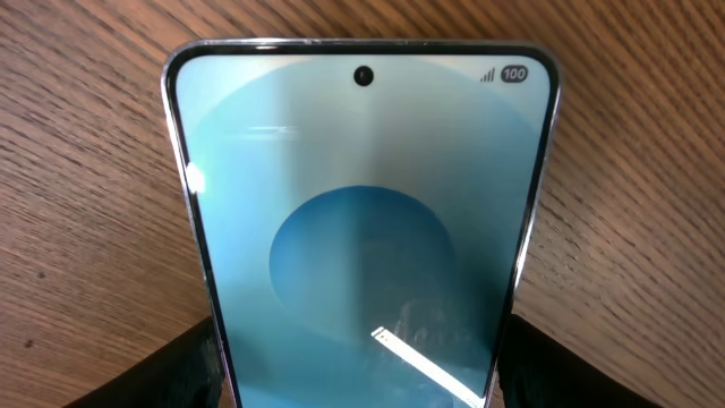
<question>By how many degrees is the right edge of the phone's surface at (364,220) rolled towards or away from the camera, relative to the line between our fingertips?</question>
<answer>1° away</answer>
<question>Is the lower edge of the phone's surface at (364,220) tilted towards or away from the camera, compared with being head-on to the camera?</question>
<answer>away</answer>
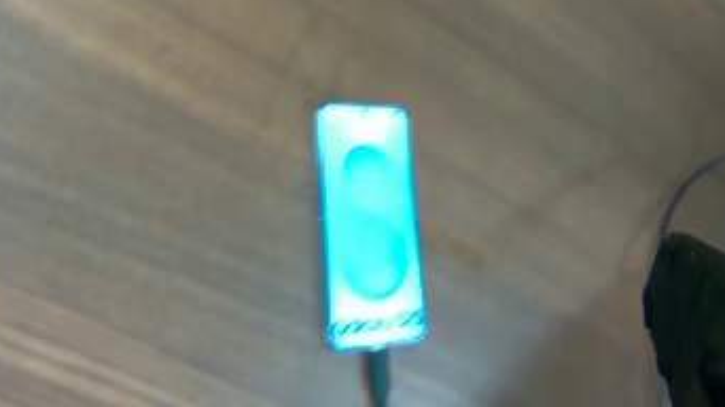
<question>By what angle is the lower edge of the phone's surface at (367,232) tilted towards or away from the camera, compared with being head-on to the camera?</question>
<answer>1° towards</answer>
